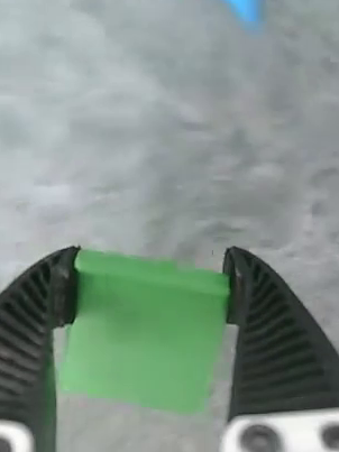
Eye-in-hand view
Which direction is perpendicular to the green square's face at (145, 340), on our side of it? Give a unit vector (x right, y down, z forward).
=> x=0.00, y=0.41, z=-0.91
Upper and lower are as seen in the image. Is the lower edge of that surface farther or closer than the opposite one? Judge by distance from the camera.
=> farther
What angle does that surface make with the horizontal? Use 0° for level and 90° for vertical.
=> 3 degrees
